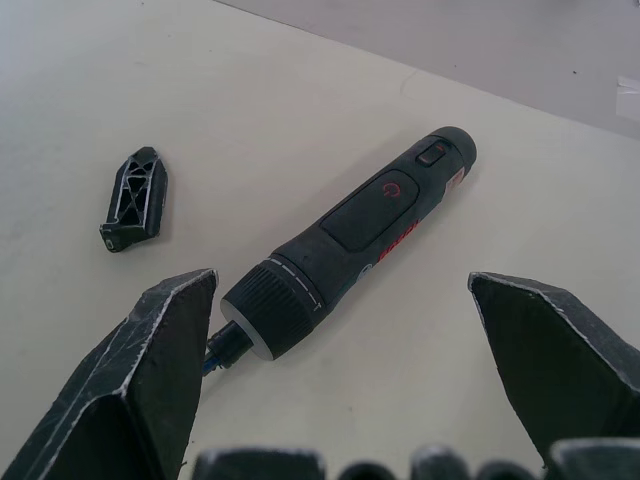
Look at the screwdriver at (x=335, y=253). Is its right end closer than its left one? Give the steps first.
Ends: right (x=468, y=134); left (x=202, y=371)
Axis, left to right (right, down, forward): (0.68, -0.58, 0.45)
Result: No.
